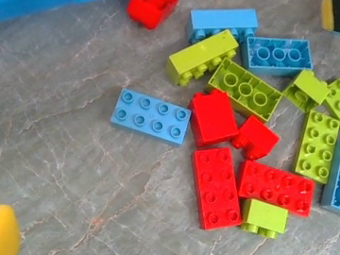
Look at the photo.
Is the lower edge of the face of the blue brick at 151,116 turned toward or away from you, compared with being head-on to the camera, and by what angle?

Toward by 14°.

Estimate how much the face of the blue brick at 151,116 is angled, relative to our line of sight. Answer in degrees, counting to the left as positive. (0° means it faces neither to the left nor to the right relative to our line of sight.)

-3

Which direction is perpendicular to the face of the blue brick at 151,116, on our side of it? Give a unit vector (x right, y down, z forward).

(0.10, -0.22, -0.97)

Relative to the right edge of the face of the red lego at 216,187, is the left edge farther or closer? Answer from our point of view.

Closer.

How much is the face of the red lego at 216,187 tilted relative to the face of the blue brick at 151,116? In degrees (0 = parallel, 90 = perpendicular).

1°.

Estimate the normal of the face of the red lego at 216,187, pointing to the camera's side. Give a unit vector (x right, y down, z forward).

(0.10, -0.23, -0.97)

